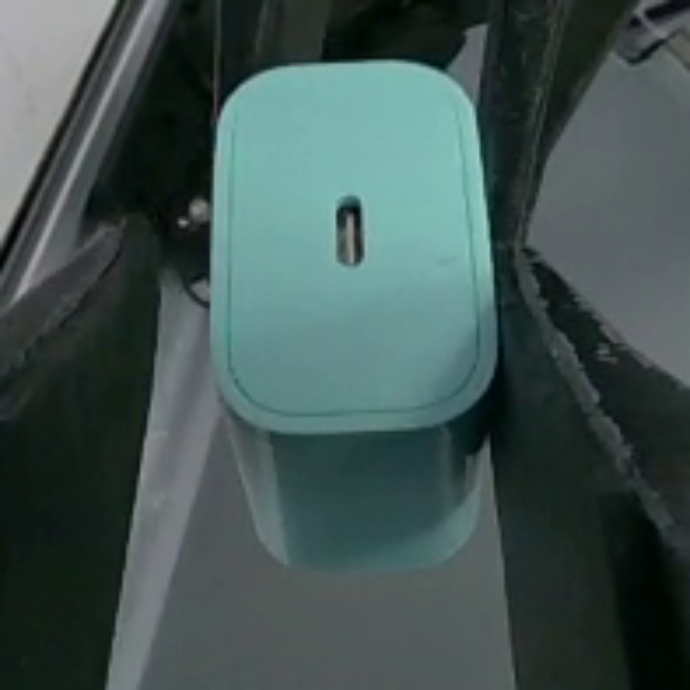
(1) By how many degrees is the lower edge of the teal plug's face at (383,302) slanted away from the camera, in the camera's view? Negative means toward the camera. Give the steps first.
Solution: Normal (right, down, forward): (-0.01, -0.46, -0.89)
Result: -29
